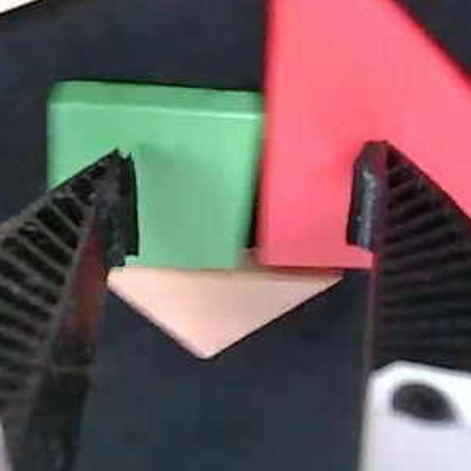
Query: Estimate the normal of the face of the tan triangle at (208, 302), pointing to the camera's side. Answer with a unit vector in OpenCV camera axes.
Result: (0.07, 0.64, -0.77)
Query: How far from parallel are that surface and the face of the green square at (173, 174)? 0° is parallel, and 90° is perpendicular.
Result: 3°
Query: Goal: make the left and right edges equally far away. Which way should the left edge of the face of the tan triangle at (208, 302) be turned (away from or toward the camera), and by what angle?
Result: turn it 3° away from the camera
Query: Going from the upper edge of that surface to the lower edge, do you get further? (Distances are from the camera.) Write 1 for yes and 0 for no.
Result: 1
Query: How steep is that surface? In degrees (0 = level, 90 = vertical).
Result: 1°
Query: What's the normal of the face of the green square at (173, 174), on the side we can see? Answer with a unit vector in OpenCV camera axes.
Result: (0.04, 0.60, -0.80)
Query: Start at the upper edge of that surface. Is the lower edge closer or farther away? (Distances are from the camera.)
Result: farther away
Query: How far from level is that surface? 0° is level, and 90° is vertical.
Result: 3°
